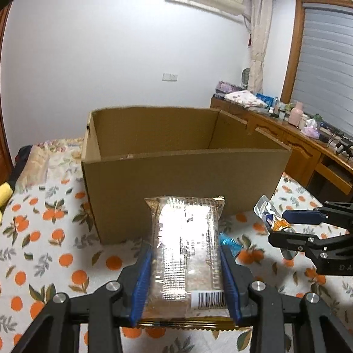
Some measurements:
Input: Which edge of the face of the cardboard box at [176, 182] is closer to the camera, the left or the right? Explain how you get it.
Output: Normal (right, down, forward): (0.37, 0.56, -0.74)
Result: Left.
